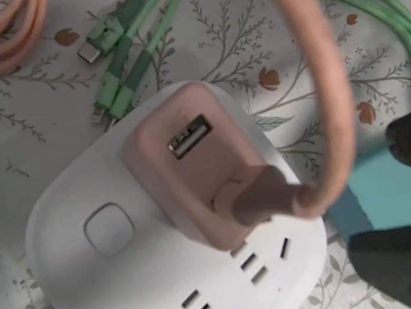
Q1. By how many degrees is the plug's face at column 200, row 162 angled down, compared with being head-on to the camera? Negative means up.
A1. -4

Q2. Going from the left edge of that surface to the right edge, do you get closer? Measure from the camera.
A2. No

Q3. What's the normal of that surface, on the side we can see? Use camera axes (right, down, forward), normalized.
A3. (0.25, -0.09, -0.96)

